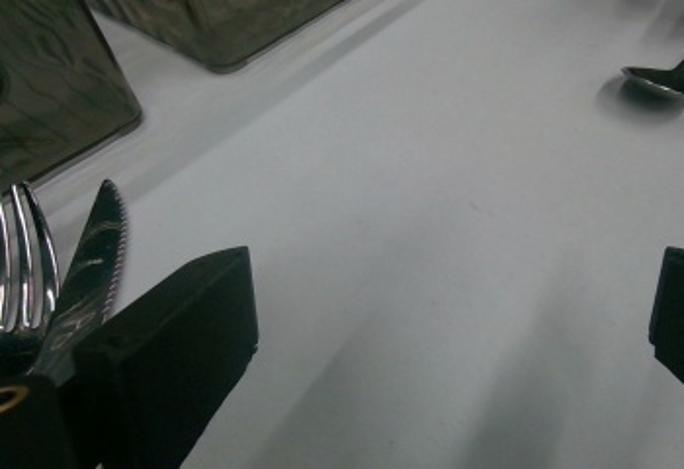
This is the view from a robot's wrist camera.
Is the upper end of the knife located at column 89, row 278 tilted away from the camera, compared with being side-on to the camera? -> Yes.
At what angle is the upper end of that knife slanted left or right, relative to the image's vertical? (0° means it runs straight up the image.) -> Right by 20°.
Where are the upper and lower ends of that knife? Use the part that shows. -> column 123, row 184 and column 50, row 383
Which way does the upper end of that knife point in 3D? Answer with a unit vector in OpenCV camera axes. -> [-0.04, -0.79, 0.61]
